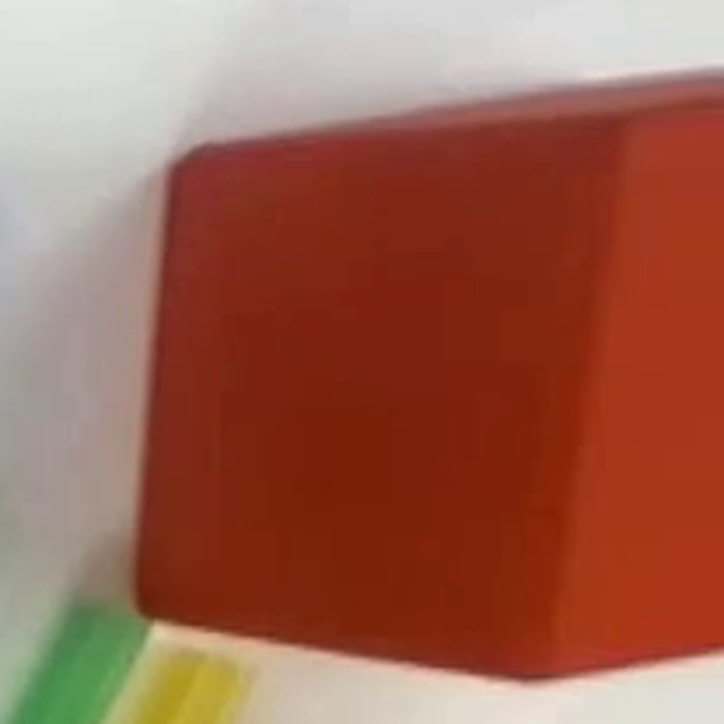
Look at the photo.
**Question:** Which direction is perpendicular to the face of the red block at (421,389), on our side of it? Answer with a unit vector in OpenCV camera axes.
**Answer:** (-0.73, 0.09, -0.68)

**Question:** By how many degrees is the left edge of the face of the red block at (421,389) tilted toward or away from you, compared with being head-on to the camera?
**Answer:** Away by 46 degrees

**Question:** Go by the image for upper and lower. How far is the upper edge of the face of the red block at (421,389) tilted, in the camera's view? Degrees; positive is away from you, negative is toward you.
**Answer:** -7

